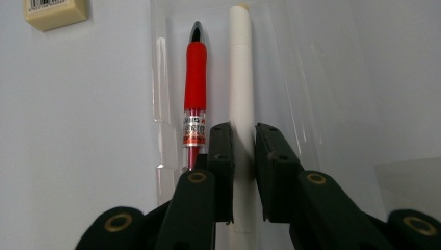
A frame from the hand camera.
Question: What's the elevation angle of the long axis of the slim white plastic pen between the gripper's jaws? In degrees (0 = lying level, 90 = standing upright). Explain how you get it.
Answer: Ends: upper (239, 4); lower (246, 249)
Axis, lower to upper (right, down, forward): x=0.00, y=-0.97, z=0.26
Up: x=-0.08, y=-0.22, z=-0.97
Result: 2 deg

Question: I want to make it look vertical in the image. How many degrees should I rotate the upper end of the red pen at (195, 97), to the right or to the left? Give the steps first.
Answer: Ends: upper (198, 21); lower (193, 169)
Result: Turn it 2 deg to the left

